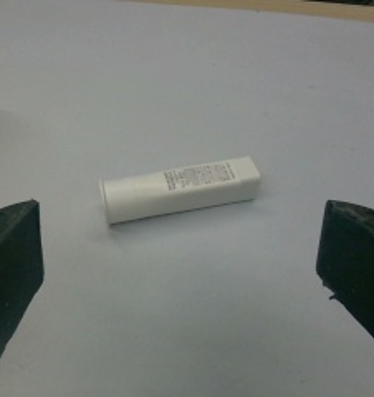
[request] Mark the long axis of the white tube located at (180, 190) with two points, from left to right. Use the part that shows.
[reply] (103, 204) and (259, 176)
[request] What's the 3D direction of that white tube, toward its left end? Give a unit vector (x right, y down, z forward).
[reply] [-0.96, 0.18, -0.23]
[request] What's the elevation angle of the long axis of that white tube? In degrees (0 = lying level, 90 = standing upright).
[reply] 3°
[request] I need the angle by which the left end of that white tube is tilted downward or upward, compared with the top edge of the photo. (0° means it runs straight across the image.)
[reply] 10° down
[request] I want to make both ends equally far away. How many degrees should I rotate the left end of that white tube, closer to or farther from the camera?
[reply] Turn it 13° farther from the camera
